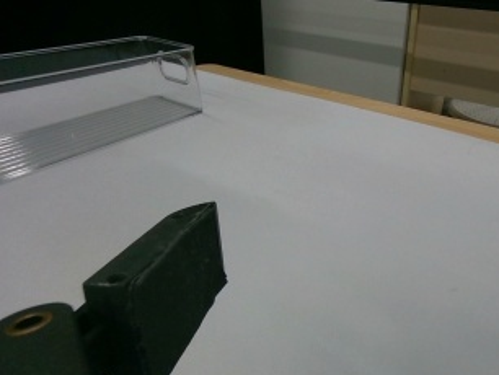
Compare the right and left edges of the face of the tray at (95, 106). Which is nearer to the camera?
the left edge
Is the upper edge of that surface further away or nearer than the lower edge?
nearer
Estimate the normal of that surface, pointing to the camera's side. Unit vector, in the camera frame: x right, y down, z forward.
x=0.69, y=0.37, z=-0.62
